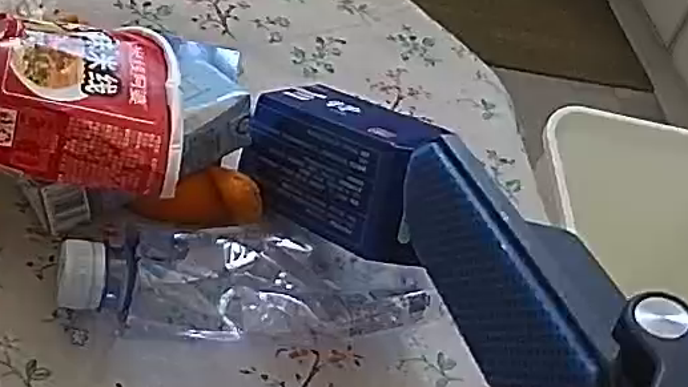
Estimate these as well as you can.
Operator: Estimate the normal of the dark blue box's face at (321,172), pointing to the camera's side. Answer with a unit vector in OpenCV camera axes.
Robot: [-0.73, 0.04, -0.68]
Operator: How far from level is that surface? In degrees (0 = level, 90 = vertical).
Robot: 78 degrees
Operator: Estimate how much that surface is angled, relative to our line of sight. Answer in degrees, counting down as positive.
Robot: 2
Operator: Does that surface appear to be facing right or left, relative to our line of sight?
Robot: left
